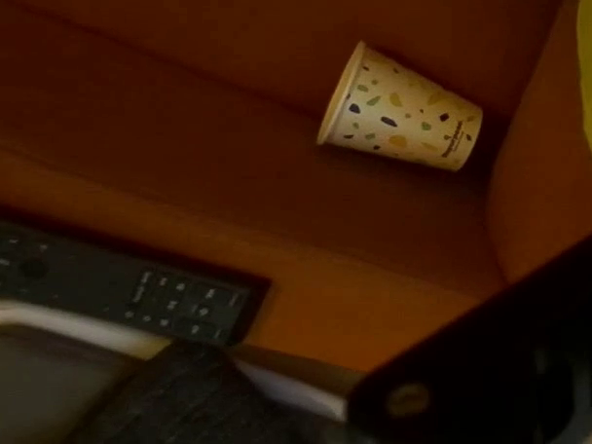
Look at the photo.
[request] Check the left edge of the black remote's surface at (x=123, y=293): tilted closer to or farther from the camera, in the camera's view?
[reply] farther
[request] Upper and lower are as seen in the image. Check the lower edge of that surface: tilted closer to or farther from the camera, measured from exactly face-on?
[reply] farther
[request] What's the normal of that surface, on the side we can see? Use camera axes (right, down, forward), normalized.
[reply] (-0.11, 0.45, -0.88)
